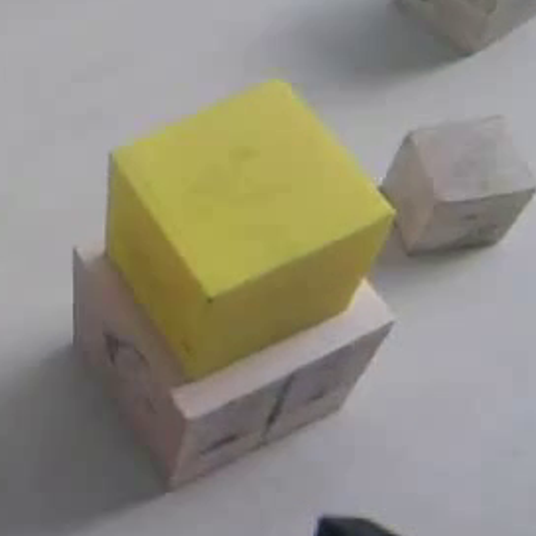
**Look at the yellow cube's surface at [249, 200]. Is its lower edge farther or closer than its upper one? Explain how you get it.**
Normal (right, down, forward): (0.15, -0.51, -0.85)
Result: Closer

